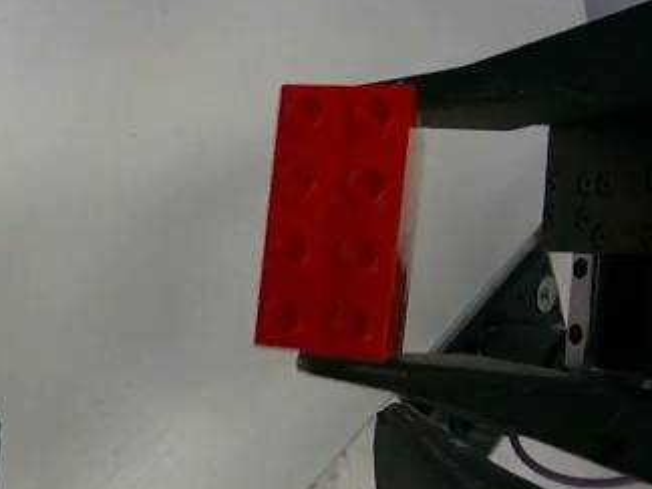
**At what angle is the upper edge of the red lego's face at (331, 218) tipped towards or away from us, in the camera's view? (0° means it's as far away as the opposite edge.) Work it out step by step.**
Normal (right, down, forward): x=-0.10, y=-0.04, z=-0.99
Result: 4 degrees away from us

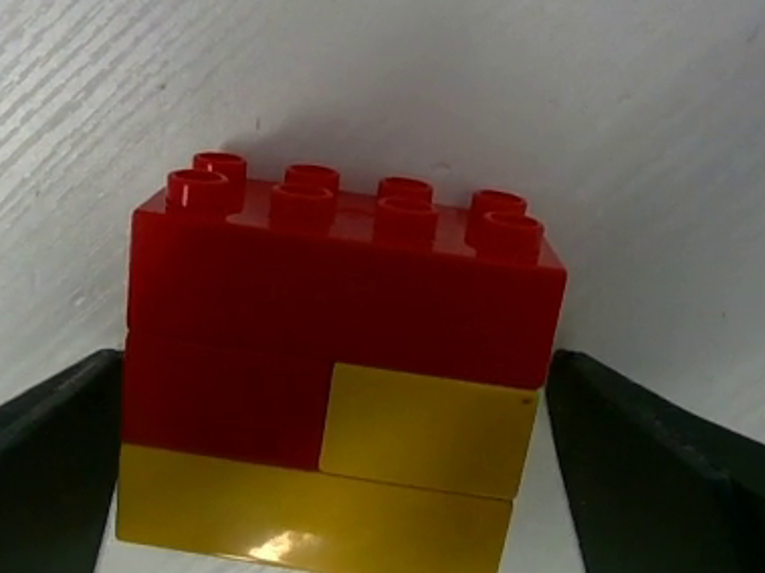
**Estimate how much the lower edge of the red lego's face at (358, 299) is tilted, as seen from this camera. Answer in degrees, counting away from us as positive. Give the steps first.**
Normal (right, down, forward): x=-0.02, y=0.30, z=-0.95
Result: 18

